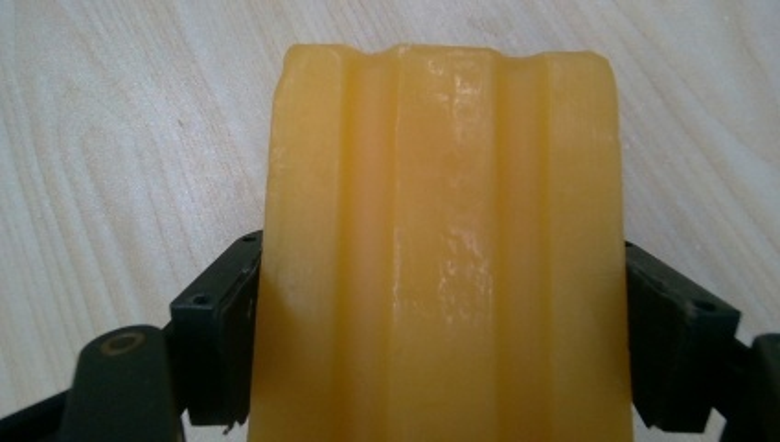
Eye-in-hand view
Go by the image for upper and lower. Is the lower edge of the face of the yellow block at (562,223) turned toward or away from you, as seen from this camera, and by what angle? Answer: 3° toward
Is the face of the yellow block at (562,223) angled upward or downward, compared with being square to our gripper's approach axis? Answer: Up
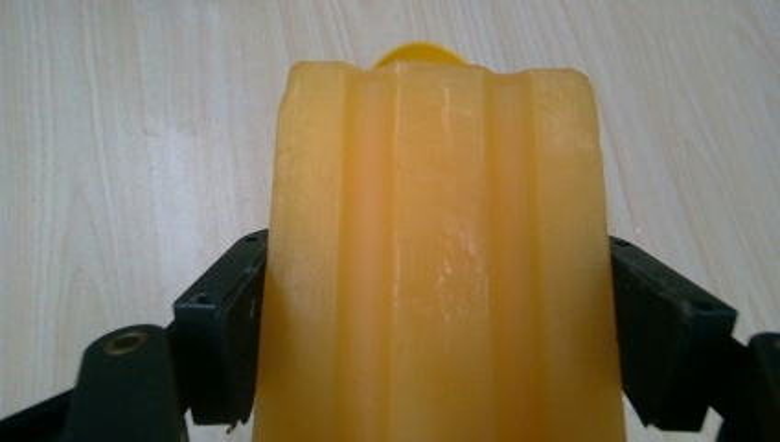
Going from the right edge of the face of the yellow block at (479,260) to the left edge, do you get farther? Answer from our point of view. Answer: No
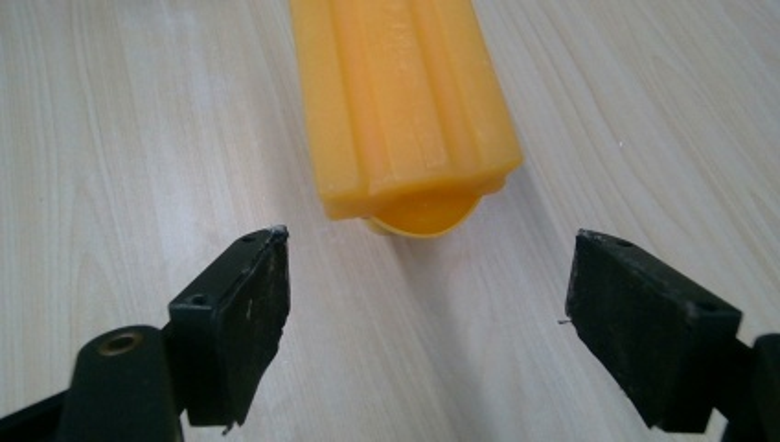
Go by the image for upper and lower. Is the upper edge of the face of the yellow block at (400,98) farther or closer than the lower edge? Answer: Farther
